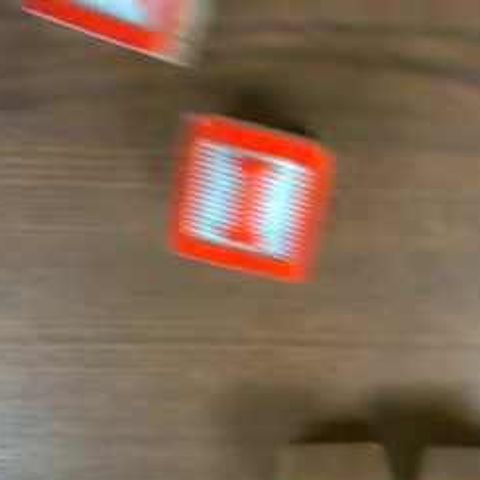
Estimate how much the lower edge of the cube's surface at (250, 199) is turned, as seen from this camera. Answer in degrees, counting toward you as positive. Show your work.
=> Normal (right, down, forward): x=-0.14, y=0.19, z=-0.97
Result: -8
